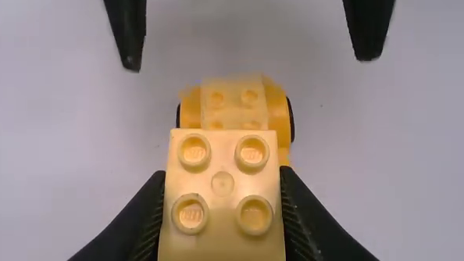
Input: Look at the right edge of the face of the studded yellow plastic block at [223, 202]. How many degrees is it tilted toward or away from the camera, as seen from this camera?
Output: toward the camera by 1 deg
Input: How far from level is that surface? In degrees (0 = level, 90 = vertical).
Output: 3 deg
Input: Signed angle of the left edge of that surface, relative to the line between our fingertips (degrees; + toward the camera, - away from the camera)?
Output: -1
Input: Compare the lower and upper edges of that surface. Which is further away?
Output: the upper edge
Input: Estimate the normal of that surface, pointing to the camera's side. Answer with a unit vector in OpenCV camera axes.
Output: (0.00, -0.37, -0.93)
